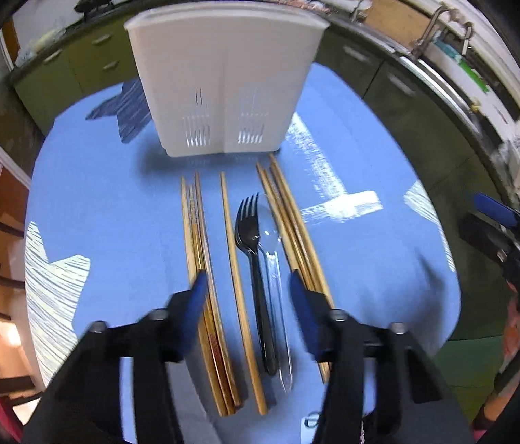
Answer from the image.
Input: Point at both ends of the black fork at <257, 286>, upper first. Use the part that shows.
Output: <241, 196> and <273, 375>
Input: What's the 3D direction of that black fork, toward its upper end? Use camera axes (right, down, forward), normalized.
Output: (-0.18, -0.93, 0.33)
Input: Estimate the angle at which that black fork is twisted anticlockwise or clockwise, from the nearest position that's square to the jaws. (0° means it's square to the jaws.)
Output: 12° anticlockwise
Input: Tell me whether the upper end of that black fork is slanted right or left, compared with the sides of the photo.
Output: left
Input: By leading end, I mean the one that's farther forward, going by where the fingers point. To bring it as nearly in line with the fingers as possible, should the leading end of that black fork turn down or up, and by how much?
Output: turn it 55° down
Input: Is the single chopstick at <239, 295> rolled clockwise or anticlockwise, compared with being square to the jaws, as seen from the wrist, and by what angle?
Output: 12° anticlockwise
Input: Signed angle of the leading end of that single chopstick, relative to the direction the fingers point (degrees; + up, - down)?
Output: 54
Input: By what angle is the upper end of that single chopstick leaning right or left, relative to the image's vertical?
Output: 10° left
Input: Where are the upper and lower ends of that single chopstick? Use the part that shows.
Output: <221, 172> and <262, 415>
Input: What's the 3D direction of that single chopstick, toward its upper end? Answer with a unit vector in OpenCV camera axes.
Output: (-0.19, -0.92, 0.34)
